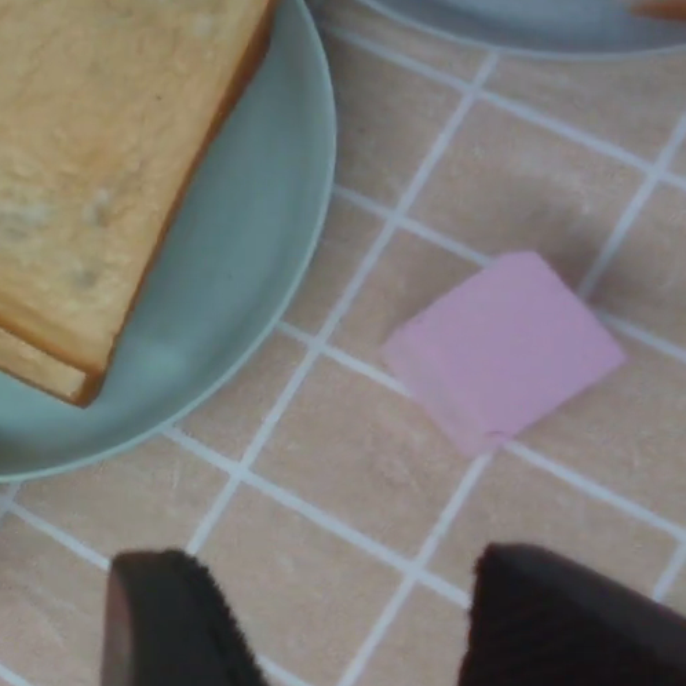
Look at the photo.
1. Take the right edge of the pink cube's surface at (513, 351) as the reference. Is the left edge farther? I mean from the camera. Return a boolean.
False
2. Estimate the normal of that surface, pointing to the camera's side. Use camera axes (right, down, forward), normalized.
(0.10, -0.18, -0.98)
